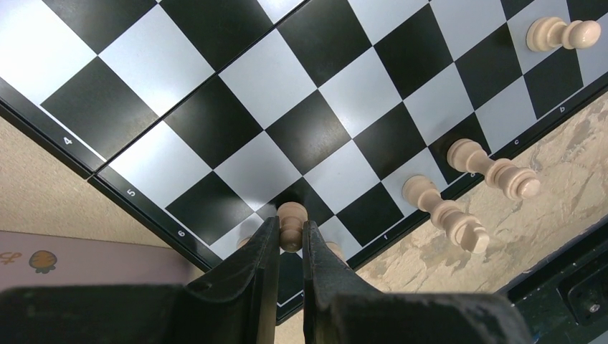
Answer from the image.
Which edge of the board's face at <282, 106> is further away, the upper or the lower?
The lower edge
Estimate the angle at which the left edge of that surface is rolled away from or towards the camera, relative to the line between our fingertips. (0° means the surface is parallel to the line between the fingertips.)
Towards the camera by 12°
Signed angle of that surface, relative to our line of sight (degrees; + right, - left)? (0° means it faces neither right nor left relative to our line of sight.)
8
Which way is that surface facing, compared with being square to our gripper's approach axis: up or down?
Up
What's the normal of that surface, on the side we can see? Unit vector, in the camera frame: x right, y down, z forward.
[0.20, 0.40, -0.89]
